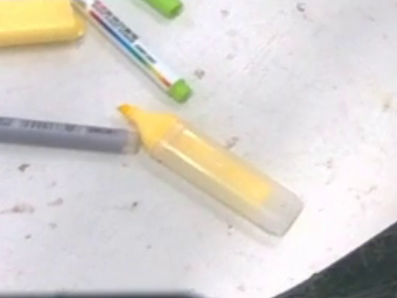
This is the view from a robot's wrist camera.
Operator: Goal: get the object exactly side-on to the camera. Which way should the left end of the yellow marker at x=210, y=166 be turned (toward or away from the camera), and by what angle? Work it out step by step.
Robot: Ends: left x=120, y=107; right x=293, y=221
Axis, right to left (right, down, forward): x=-0.80, y=-0.59, z=0.10
Result: turn it toward the camera by 4 degrees
